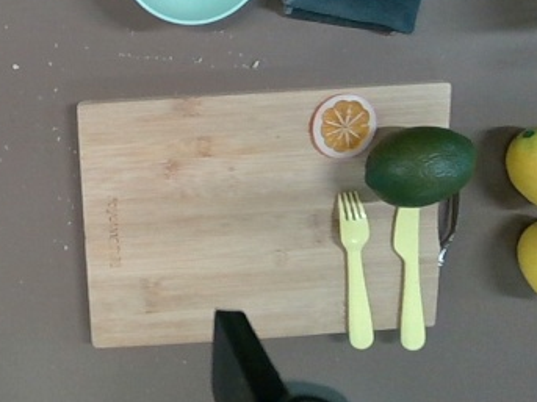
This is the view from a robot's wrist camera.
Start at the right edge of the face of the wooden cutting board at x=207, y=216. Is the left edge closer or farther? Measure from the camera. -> Closer.
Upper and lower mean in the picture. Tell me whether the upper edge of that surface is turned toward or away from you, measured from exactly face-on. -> Toward me.
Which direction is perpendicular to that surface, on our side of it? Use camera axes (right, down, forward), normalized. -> x=0.28, y=0.35, z=-0.89
